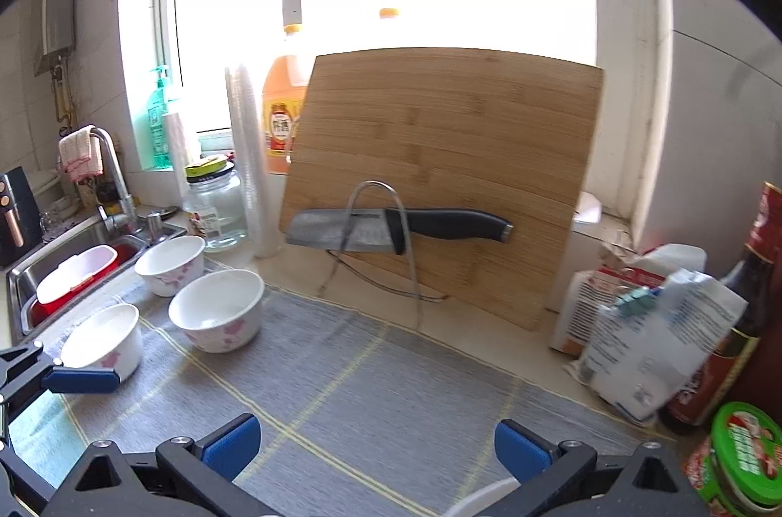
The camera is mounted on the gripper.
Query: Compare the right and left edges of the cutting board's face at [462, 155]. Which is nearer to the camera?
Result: right
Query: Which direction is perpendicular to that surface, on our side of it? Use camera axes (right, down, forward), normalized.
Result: [-0.56, 0.04, -0.82]
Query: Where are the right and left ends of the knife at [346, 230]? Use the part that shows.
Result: [407, 233] and [285, 229]
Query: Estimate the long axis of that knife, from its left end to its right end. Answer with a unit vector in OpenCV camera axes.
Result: [0.80, 0.09, -0.60]
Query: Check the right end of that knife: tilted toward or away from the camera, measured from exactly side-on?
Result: toward
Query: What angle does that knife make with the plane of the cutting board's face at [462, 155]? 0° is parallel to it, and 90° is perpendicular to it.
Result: 3 degrees
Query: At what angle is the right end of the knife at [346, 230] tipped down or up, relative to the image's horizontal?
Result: down by 2 degrees
